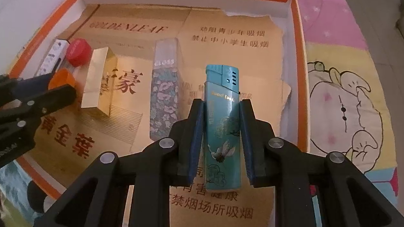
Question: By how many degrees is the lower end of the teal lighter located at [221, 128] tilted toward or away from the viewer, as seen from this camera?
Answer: toward by 4 degrees

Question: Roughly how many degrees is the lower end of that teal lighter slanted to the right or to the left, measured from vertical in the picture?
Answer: 0 degrees

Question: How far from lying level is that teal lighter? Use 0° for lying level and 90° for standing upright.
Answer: 16 degrees

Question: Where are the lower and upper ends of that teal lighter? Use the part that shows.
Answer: [221, 191] and [222, 64]

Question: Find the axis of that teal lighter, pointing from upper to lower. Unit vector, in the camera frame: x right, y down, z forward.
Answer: x=-0.03, y=0.99, z=-0.14

